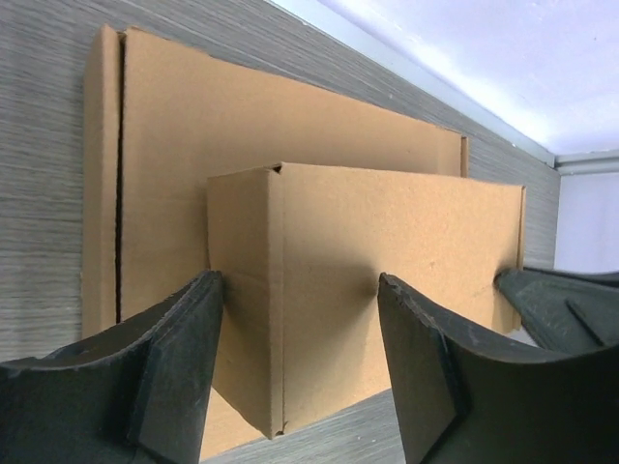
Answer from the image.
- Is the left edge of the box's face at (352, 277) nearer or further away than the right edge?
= Nearer
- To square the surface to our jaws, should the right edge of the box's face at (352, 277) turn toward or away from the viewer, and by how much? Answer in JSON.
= {"turn": "toward", "degrees": 37}
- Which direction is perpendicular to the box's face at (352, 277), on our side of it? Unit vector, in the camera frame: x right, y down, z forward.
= [0.62, 0.05, -0.79]
